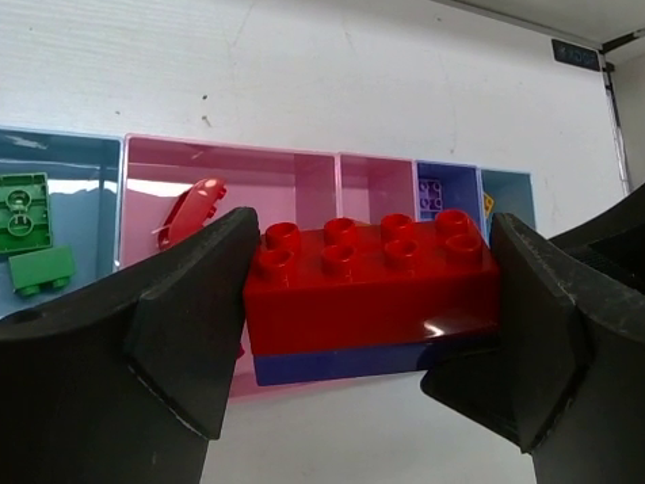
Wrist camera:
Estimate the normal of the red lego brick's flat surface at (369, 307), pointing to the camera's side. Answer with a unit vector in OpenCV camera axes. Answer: x=-0.06, y=0.46, z=-0.89
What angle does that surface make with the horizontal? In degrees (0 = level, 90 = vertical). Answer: 45 deg.
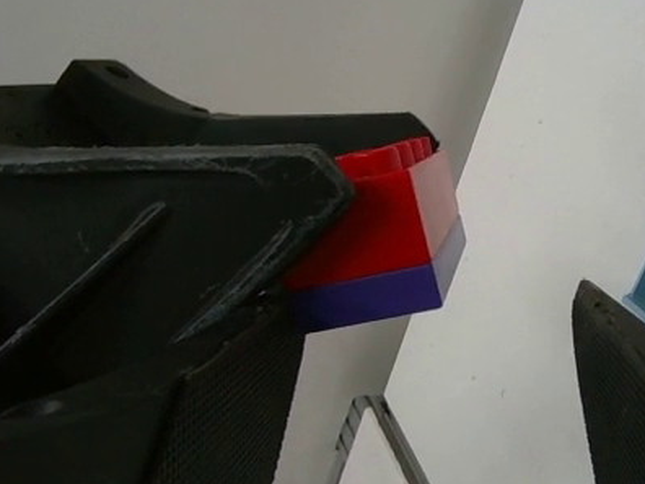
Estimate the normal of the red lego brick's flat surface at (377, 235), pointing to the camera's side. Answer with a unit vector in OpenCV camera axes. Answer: x=-0.30, y=0.24, z=-0.92
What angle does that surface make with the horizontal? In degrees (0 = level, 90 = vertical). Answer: 58 deg.
